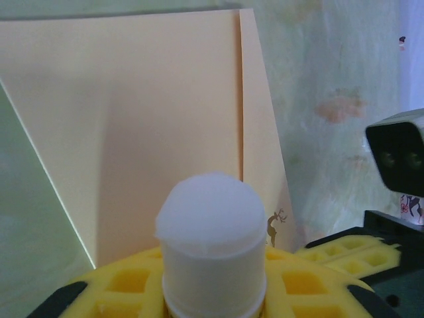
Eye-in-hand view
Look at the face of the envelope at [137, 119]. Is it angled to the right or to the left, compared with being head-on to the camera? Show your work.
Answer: Normal (right, down, forward): x=0.72, y=0.01, z=-0.69
Result: right
